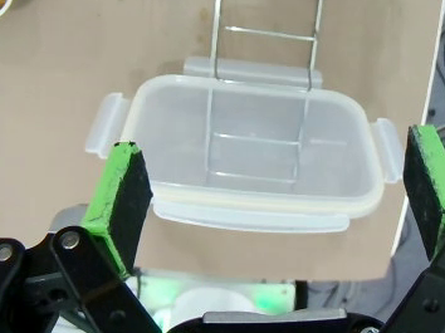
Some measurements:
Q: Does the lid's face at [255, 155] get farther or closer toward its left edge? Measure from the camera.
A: Closer.
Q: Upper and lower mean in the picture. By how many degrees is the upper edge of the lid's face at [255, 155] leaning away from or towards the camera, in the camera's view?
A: Away from the camera by 51 deg.
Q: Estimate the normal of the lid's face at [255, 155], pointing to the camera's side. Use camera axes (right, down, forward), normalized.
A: [0.11, -0.75, -0.65]
